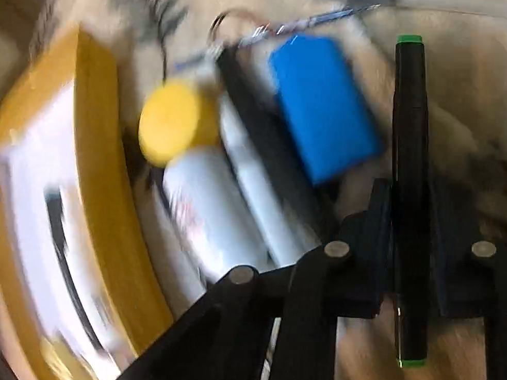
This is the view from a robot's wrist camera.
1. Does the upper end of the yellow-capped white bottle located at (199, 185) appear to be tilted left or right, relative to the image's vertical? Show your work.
Ends: upper (166, 82); lower (246, 282)
Result: Left
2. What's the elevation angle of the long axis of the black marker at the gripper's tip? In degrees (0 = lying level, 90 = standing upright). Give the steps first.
Ends: lower (412, 367); upper (410, 35)
Axis, upper to lower (right, down, forward): (-0.10, 0.99, -0.06)
Up: (-0.44, -0.09, -0.89)
Result: 0°
